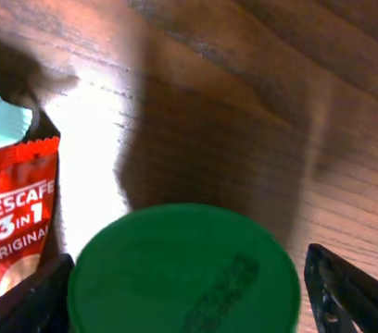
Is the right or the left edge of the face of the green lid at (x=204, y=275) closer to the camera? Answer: The left edge.
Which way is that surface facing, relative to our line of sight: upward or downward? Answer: Upward.
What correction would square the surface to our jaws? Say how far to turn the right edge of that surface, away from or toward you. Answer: Turn it 6° toward me.
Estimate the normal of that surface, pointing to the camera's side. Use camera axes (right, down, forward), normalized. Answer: (0.11, -0.69, -0.71)
